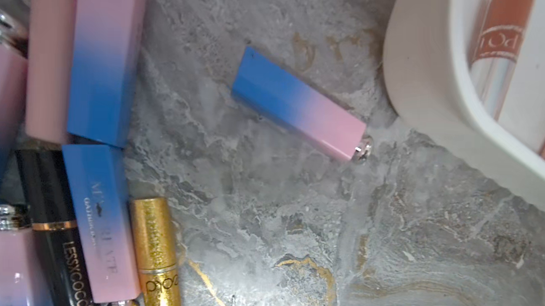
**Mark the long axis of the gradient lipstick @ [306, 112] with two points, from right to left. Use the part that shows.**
[369, 153] and [238, 69]

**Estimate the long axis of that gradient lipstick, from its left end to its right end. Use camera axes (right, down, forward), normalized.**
x=0.89, y=0.43, z=0.16

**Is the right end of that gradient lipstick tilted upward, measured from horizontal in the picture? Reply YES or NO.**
NO

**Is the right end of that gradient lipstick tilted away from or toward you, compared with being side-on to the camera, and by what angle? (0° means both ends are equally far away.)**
Away from me by 12 degrees.

